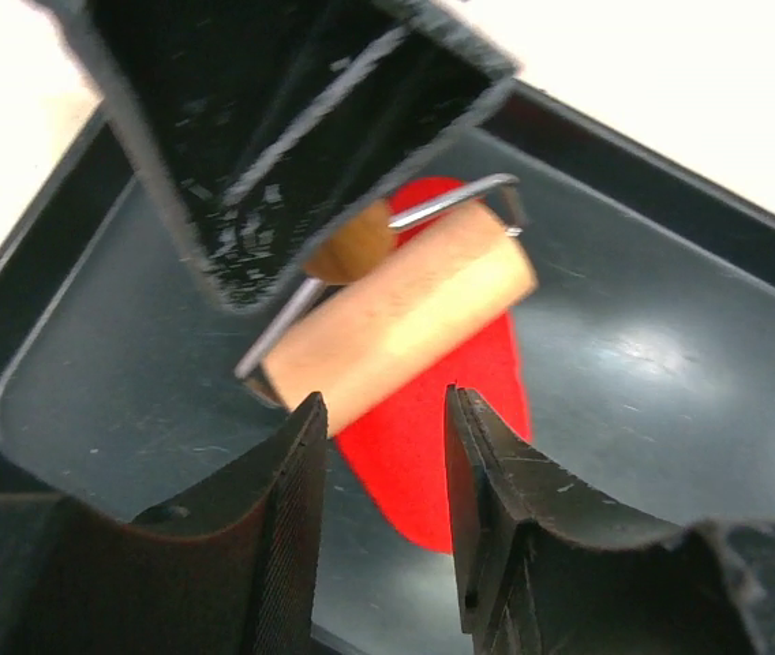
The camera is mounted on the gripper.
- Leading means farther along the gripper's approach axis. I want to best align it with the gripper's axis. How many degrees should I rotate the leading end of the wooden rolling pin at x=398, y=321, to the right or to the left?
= turn it 54 degrees left
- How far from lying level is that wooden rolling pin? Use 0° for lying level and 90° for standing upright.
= 2 degrees
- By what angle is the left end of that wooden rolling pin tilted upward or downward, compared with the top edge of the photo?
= 37 degrees down
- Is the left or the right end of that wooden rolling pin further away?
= right
